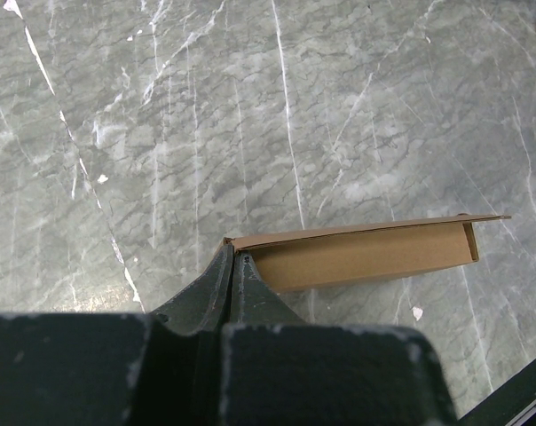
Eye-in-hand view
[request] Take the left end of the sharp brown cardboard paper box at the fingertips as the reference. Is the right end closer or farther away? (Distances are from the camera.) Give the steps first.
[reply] Ends: right 513,234; left 226,270
Axis, left to right (right, down, forward): [0.96, -0.08, 0.27]
Result: Farther away
